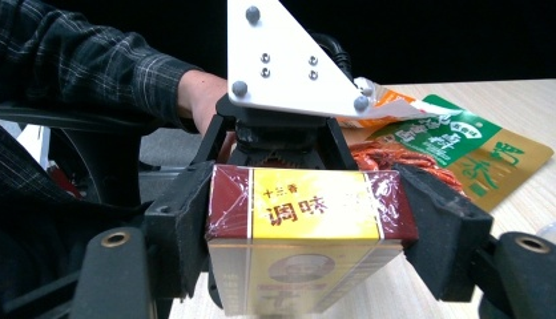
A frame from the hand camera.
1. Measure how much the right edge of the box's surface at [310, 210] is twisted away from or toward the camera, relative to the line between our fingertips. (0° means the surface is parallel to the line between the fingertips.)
6° away from the camera
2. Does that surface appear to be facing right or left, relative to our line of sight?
right
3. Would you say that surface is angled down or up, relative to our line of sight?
up
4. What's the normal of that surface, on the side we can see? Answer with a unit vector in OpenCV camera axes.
(0.12, -0.58, -0.81)
